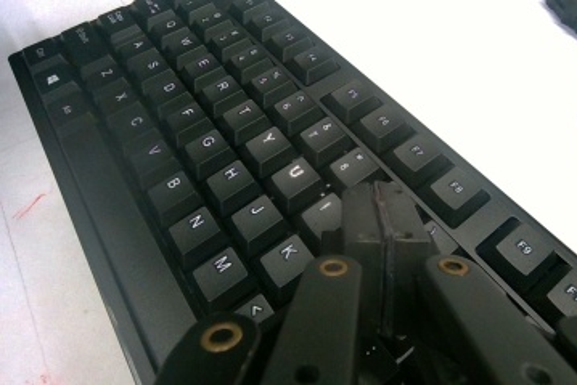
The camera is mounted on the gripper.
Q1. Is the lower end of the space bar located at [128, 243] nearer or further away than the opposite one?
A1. Nearer

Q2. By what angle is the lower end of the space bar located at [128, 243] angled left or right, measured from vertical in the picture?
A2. Right by 26°

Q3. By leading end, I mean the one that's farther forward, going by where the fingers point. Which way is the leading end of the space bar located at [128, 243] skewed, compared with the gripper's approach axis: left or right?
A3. Left

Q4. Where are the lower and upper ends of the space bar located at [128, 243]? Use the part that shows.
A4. [181, 352] and [72, 126]

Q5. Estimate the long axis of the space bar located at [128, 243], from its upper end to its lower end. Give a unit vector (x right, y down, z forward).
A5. (0.54, 0.68, -0.50)

